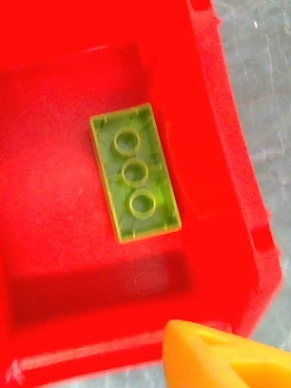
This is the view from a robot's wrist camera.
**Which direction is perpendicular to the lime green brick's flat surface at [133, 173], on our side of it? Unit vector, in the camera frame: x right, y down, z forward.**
(0.09, -0.04, -1.00)

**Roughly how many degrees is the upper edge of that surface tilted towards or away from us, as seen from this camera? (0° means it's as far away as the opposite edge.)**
away by 5°

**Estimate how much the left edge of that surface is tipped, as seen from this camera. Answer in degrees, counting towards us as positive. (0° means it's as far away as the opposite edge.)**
3

